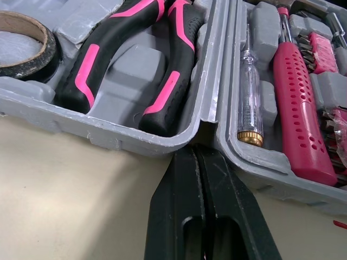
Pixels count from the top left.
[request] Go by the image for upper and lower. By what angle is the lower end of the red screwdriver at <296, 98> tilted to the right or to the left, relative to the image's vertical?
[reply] 10 degrees right
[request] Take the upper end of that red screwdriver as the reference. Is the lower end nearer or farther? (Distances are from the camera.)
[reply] Nearer
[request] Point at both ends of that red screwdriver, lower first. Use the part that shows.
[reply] <312, 186> and <279, 7>
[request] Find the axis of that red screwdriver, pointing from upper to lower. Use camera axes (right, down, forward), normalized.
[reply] [-0.20, 0.80, -0.57]
